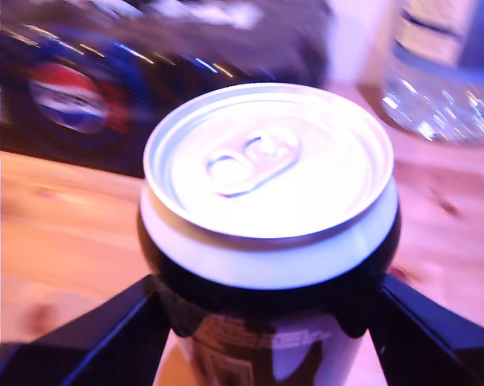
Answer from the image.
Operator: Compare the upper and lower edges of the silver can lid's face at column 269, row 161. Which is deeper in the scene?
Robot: upper
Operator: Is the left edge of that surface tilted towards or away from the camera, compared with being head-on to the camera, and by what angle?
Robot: away by 2°
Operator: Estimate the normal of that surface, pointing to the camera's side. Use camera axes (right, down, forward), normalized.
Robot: [-0.07, -0.69, -0.72]
